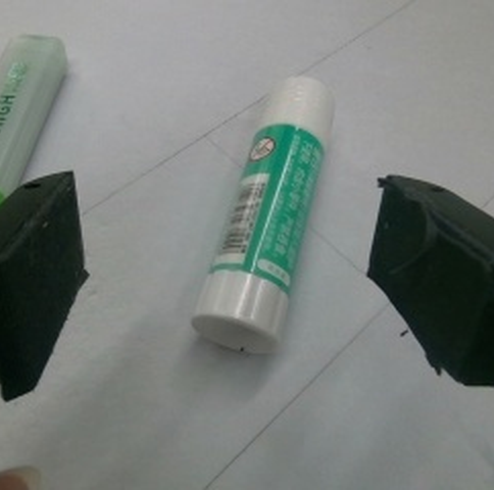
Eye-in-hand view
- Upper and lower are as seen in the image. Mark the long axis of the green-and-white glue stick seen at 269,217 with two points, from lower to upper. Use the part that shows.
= 230,349 and 309,77
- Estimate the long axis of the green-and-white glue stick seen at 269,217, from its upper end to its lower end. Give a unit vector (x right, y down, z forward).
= [-0.25, 0.83, -0.49]
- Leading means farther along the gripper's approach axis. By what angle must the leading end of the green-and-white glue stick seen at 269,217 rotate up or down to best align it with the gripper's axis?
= Turn it down by 43°.
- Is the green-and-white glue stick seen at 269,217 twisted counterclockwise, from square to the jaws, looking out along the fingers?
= No.
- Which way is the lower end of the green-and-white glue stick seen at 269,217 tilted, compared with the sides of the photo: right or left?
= Left.
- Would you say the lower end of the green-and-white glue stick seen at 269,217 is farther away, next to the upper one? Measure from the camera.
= No.
